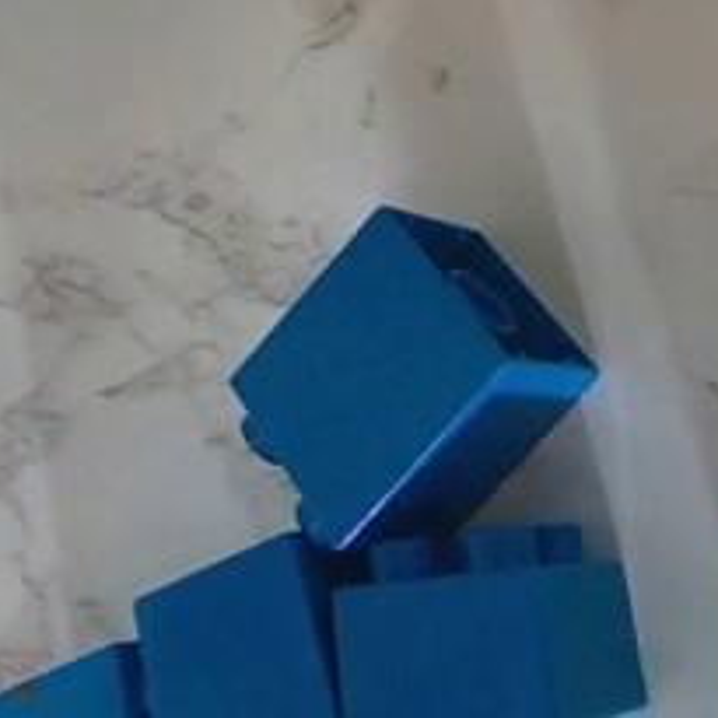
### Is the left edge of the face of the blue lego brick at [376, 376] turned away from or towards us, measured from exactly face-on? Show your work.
Normal (right, down, forward): [-0.54, -0.06, -0.84]
Result: Away.

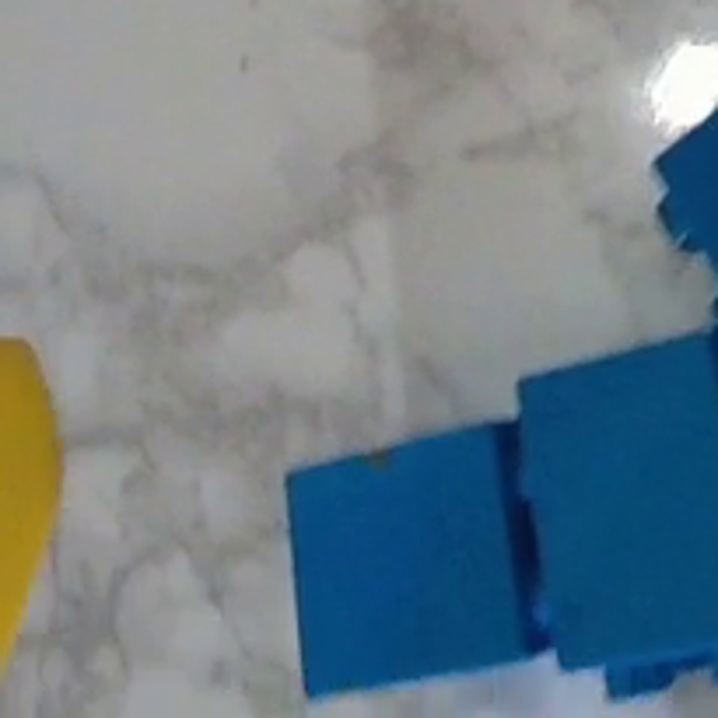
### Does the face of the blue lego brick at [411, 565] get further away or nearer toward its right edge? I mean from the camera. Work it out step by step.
Normal (right, down, forward): [-0.62, 0.00, -0.79]
Result: Nearer.

